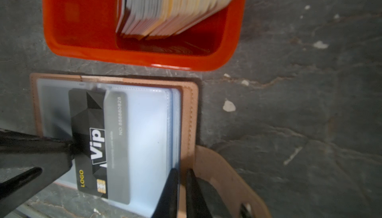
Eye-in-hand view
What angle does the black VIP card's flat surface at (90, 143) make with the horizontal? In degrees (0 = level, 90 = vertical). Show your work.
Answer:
Normal (right, down, forward): (-0.19, 0.18, -0.96)
Up: (-0.22, 0.18, -0.96)
Result: 2 degrees
